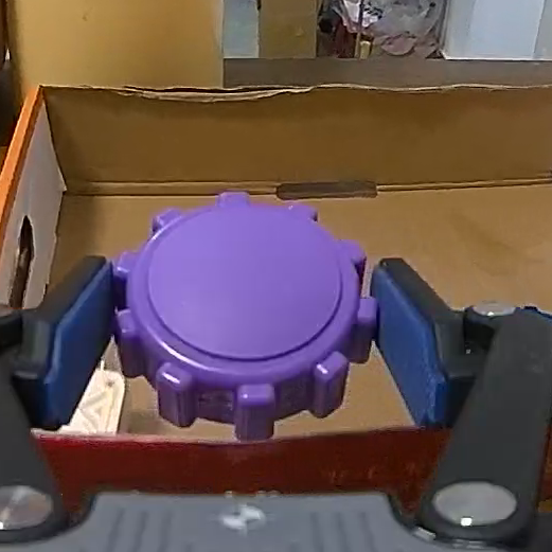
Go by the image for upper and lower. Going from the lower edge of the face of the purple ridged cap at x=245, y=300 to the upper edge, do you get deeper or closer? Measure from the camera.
Deeper
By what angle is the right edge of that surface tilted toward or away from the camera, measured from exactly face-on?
Away from the camera by 1°
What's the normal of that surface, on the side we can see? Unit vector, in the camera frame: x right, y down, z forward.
x=0.04, y=-0.62, z=-0.78
